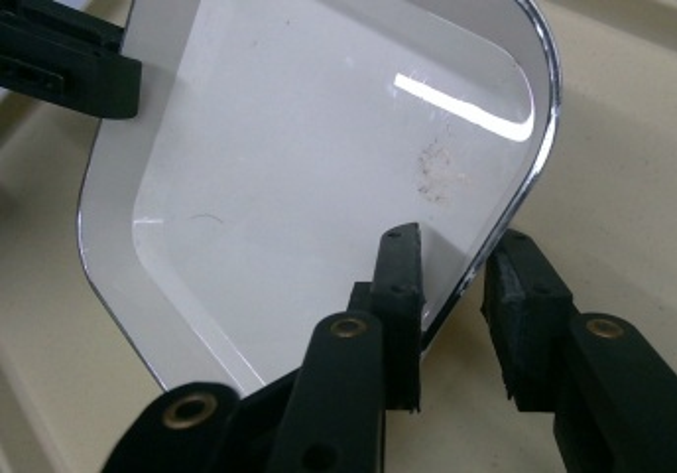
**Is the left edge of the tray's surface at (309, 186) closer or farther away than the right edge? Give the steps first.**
Normal (right, down, forward): (-0.49, -0.15, -0.86)
Result: farther away

